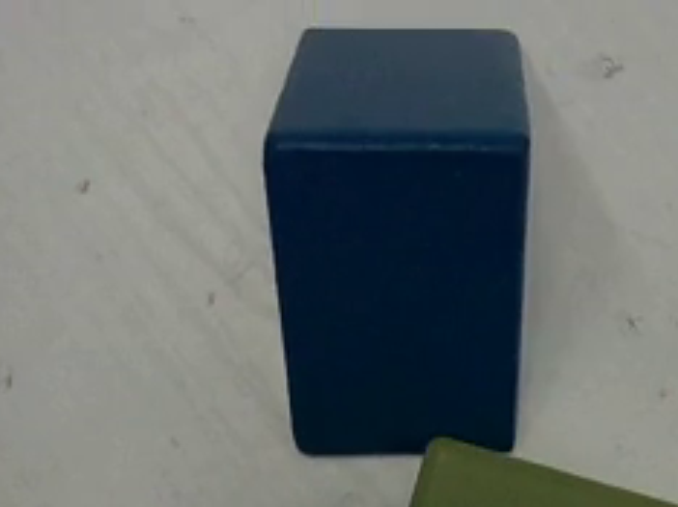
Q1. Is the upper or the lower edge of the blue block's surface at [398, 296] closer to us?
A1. the upper edge

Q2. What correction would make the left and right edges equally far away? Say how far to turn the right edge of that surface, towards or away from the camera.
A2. turn it 5 degrees away from the camera

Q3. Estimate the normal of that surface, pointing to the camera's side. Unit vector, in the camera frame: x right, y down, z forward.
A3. x=-0.13, y=0.38, z=-0.92

